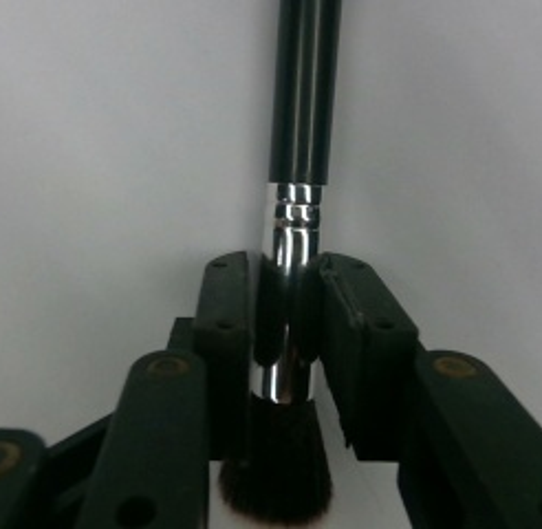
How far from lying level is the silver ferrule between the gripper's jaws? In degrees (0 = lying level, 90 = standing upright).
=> 2°.
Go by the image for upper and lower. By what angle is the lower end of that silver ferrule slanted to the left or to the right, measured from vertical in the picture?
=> Left by 4°.
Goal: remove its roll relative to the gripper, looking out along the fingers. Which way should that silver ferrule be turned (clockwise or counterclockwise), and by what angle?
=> Turn it CCW by 3°.
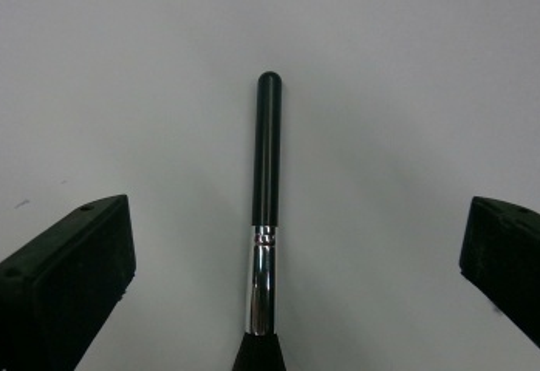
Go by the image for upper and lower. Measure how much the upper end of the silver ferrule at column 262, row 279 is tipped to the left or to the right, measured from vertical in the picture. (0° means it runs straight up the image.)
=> Right by 3°.
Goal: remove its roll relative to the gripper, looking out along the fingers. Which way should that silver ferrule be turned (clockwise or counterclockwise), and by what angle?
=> Turn it CCW by 4°.
